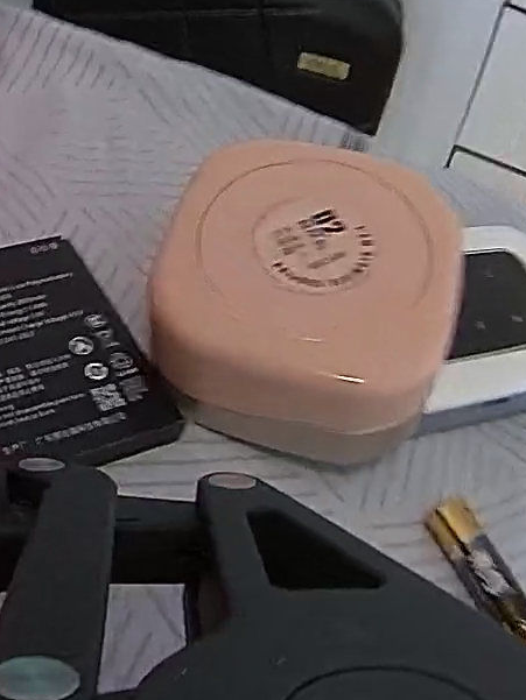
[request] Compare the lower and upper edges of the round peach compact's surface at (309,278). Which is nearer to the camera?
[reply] The lower edge
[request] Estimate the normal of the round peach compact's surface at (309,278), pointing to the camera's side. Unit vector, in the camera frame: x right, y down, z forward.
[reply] (0.10, -0.58, -0.81)
